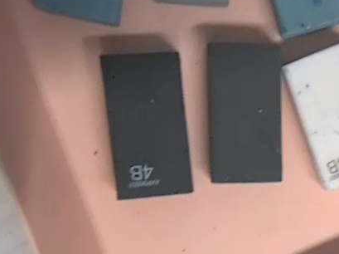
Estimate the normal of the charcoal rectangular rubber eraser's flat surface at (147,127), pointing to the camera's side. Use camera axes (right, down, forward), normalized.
[-0.06, 0.05, -1.00]
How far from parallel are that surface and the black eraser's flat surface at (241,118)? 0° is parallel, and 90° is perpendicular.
2°.
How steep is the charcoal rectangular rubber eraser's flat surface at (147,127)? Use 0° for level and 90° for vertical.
1°.
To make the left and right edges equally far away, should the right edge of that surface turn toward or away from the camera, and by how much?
Turn it away from the camera by 5°.
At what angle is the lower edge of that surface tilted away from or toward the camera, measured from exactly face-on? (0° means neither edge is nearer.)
Away from the camera by 3°.
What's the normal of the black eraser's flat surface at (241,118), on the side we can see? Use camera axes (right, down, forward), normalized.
[-0.09, 0.03, -1.00]
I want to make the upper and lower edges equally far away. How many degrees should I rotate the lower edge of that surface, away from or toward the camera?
Turn it toward the camera by 1°.
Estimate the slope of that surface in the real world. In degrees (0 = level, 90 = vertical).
3°.
